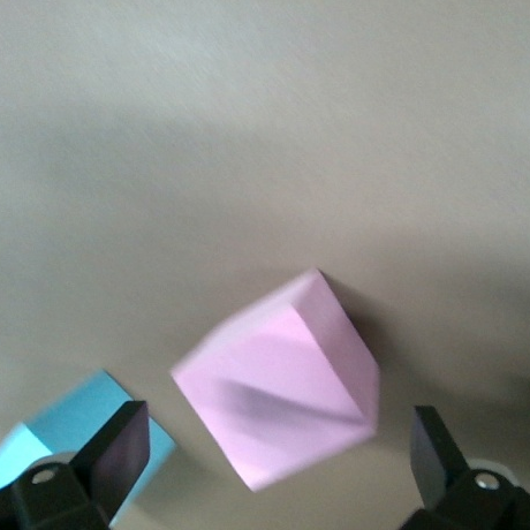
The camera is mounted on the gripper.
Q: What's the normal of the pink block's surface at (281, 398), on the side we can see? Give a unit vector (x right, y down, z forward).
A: (-0.28, 0.19, -0.94)
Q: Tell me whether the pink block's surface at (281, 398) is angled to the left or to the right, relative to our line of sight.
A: to the left
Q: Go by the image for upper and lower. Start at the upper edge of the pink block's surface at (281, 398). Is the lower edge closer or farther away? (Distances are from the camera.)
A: farther away
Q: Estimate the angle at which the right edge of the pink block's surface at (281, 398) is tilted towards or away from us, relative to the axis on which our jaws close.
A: 11° towards us
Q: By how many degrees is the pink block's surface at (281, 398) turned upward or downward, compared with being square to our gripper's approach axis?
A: 5° downward
